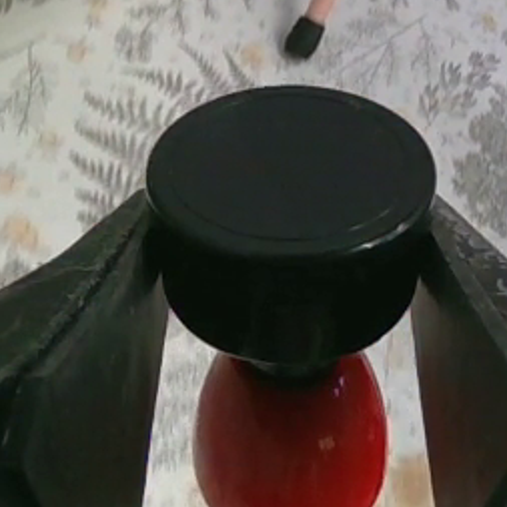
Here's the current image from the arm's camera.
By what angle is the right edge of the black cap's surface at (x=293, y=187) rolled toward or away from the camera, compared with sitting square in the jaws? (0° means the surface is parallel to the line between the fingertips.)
away by 1°
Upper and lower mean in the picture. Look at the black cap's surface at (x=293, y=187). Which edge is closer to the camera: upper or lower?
lower
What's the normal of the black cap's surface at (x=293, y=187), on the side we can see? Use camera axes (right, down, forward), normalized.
(-0.02, -0.68, -0.73)
